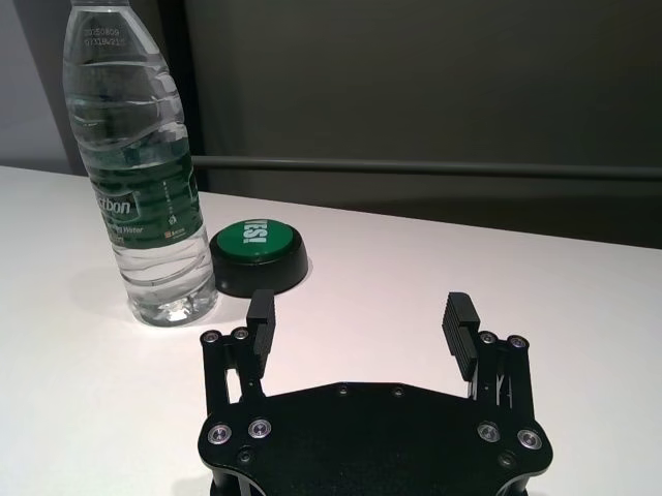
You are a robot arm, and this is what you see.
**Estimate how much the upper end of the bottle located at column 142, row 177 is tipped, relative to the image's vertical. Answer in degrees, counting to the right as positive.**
-15

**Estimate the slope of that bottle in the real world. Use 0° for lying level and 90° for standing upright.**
89 deg

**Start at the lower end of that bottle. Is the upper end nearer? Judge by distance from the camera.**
yes

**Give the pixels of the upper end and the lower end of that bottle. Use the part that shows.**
column 96, row 0 and column 180, row 323

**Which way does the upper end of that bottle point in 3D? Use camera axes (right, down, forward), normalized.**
[-0.02, -0.87, -0.49]

